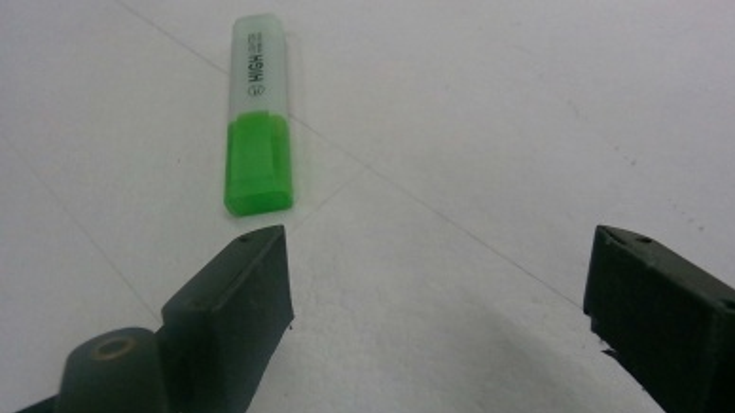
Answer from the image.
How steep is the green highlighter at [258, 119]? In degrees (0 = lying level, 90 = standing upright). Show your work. Ends: upper [260, 13]; lower [257, 215]
Axis, lower to upper (right, down, forward): x=-0.13, y=-0.80, z=0.59
Up: x=-0.08, y=-0.58, z=-0.81
Result: 0°
